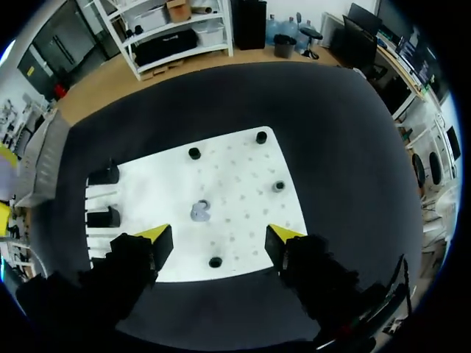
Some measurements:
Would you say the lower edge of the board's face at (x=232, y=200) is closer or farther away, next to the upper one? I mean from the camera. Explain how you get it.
Normal (right, down, forward): x=-0.01, y=-0.32, z=-0.95
Result: closer

